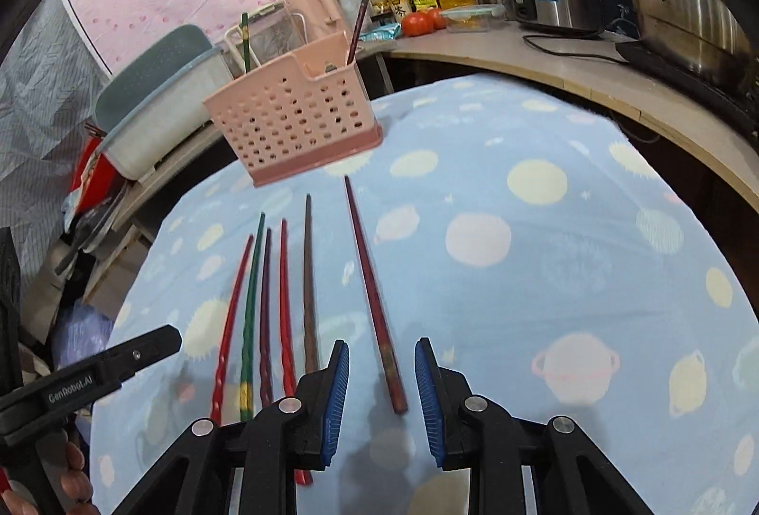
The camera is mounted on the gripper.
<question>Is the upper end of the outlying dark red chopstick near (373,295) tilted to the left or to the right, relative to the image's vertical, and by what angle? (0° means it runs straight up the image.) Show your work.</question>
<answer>Ends: upper (345,175); lower (402,414)
Result: 13 degrees left</answer>
